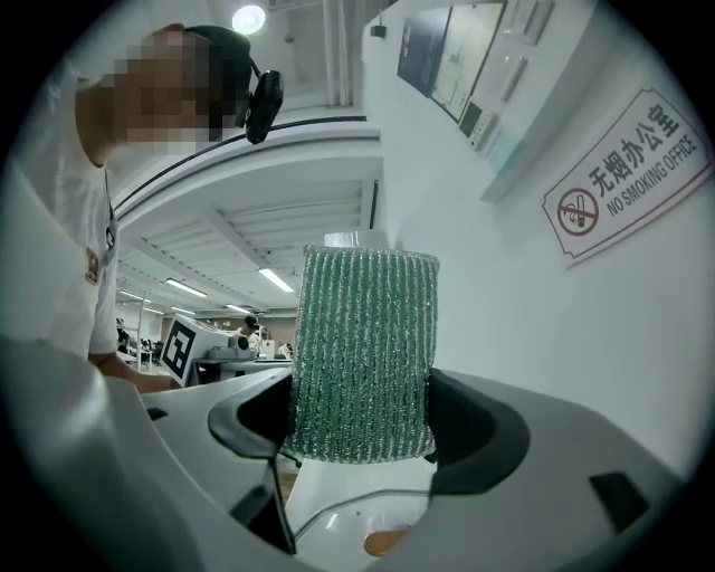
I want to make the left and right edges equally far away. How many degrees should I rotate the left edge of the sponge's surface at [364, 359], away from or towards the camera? Turn it 3 degrees away from the camera.
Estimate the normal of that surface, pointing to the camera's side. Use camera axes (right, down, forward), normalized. (0.02, -0.28, -0.96)
